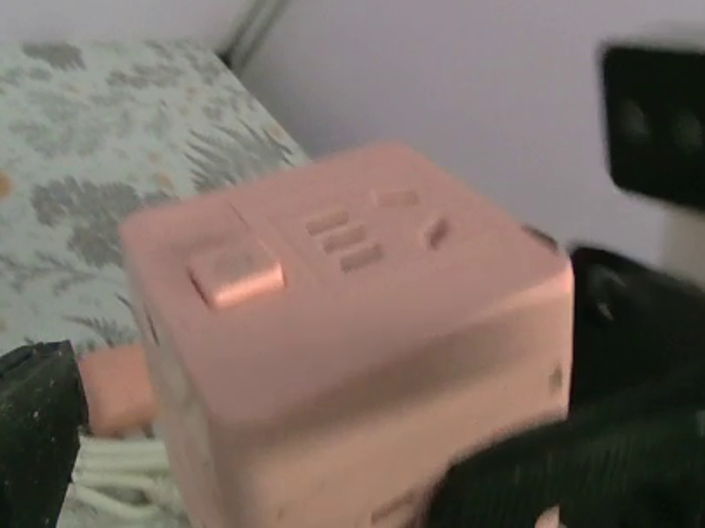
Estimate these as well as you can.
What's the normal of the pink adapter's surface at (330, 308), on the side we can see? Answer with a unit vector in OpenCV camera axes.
x=-0.08, y=-0.77, z=-0.64
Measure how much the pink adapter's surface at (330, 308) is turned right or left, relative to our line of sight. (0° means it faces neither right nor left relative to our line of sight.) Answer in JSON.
{"direction": "left", "degrees": 8}
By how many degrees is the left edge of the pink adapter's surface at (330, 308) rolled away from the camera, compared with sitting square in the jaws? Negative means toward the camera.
1
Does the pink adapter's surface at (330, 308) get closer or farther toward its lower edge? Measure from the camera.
closer
